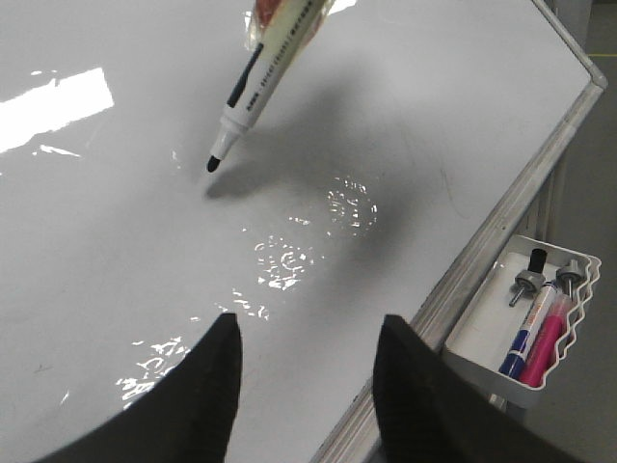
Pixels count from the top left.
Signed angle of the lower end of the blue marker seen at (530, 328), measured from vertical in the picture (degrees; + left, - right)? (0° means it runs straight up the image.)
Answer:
26
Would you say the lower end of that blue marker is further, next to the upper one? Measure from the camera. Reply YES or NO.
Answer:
NO
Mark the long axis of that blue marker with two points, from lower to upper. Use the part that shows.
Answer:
(507, 376) and (552, 281)
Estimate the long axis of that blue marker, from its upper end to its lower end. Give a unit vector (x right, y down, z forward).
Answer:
(-0.60, 0.48, -0.64)
